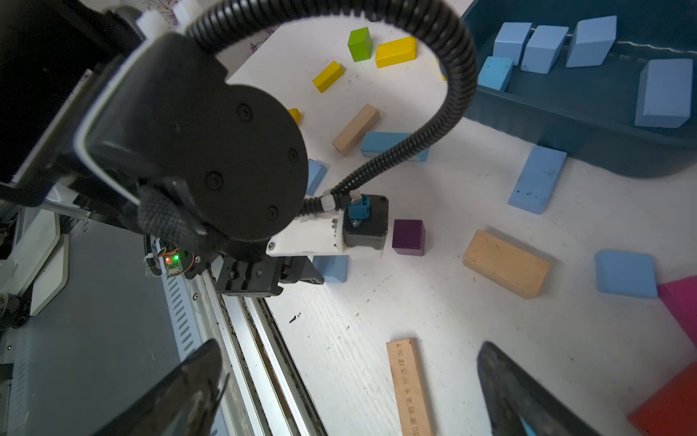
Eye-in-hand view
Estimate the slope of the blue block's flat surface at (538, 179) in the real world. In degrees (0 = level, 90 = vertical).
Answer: 1 degree
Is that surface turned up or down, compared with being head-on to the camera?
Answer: up
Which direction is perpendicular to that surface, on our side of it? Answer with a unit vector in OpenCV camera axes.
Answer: x=-0.38, y=-0.35, z=-0.85
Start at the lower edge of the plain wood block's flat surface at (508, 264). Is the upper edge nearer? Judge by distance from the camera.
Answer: no
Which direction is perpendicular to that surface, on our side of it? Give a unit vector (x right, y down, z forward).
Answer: x=-0.36, y=-0.37, z=-0.86
